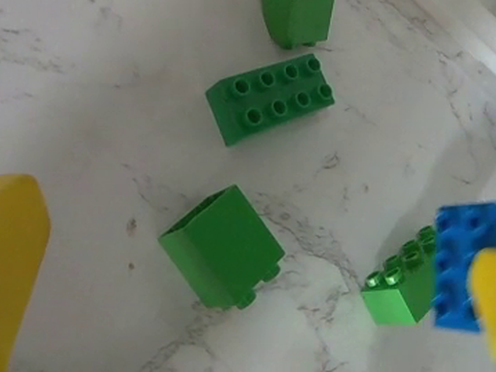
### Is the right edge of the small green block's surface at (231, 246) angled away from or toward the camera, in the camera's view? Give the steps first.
Normal (right, down, forward): (0.44, -0.18, -0.88)
Result: away

